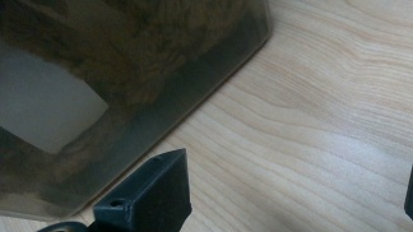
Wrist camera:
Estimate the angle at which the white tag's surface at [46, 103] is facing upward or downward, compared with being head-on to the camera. 29° downward.
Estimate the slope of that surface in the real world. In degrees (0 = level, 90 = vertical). 86°.
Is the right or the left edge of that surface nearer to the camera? The left edge.
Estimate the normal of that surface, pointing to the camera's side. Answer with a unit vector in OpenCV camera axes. (0.56, 0.50, -0.66)
